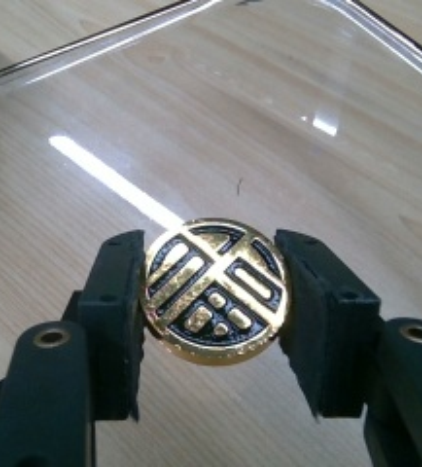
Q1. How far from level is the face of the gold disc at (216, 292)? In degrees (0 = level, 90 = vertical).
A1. 4 degrees.

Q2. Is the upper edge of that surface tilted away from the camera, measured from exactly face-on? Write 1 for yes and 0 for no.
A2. 1

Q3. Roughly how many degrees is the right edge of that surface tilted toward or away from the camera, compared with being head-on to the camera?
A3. 1 degree away.

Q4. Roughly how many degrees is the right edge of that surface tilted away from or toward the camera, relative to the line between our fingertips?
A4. 5 degrees toward.

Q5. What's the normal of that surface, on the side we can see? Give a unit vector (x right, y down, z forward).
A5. [0.00, -0.49, -0.87]

